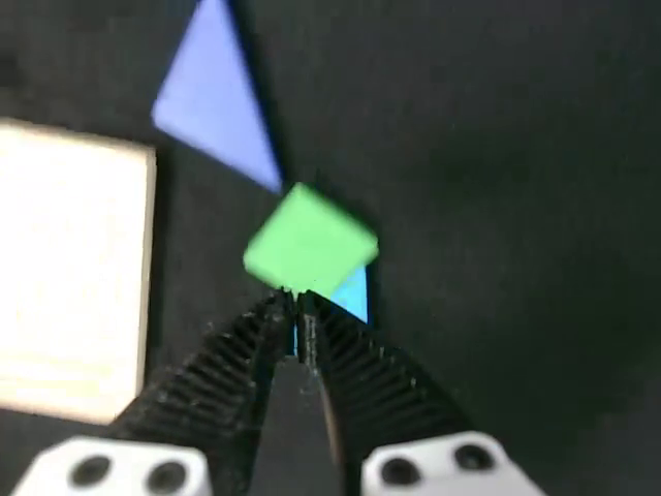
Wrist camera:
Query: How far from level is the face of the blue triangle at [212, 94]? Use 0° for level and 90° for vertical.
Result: 1 degree
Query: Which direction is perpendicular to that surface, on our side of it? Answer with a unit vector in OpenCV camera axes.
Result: (-0.01, 0.41, -0.91)
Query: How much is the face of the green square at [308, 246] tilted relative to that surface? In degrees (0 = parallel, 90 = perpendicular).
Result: 1 degree
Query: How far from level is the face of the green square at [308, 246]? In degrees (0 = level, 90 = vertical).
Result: 2 degrees
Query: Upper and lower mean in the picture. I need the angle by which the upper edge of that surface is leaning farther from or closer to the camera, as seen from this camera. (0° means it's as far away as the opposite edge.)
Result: 24 degrees closer to the camera
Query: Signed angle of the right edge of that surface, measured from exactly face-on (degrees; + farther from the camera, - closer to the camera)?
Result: -4
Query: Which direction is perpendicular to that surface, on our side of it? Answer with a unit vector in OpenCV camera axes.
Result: (-0.03, 0.41, -0.91)
